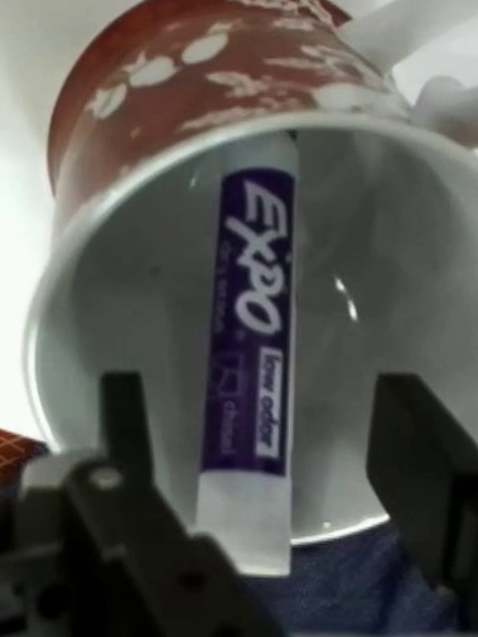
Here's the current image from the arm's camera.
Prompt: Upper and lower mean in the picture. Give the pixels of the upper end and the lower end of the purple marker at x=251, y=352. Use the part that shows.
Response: x=261, y=133 and x=241, y=573

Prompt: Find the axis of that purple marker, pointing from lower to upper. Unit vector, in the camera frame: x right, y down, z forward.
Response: x=0.05, y=-0.96, z=0.28

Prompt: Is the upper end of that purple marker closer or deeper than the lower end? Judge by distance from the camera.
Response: Deeper.

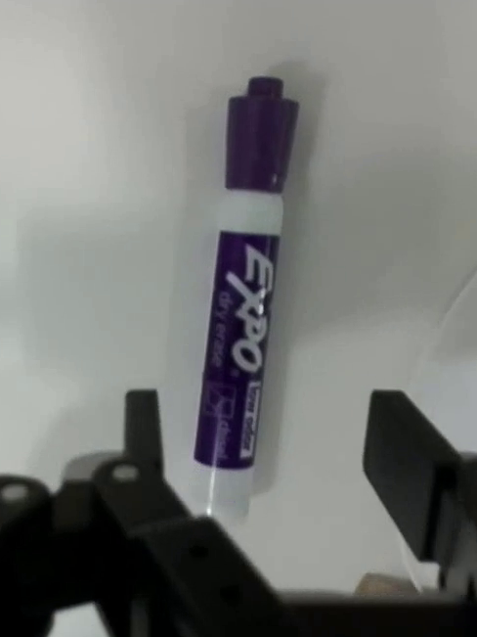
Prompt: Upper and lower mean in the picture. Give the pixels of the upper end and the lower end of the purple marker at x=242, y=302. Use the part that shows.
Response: x=267, y=77 and x=217, y=516

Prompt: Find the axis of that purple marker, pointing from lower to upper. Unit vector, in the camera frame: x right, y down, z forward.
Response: x=0.11, y=-0.98, z=-0.15

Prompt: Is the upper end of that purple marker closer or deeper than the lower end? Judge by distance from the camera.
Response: Closer.

